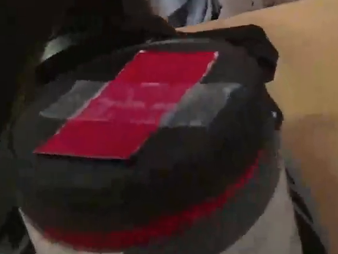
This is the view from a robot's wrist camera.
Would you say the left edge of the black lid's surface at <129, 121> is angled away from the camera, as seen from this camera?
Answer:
Yes.
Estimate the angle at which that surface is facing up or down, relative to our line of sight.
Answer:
58 degrees up.
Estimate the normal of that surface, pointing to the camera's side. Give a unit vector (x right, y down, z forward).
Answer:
[-0.23, -0.82, -0.53]
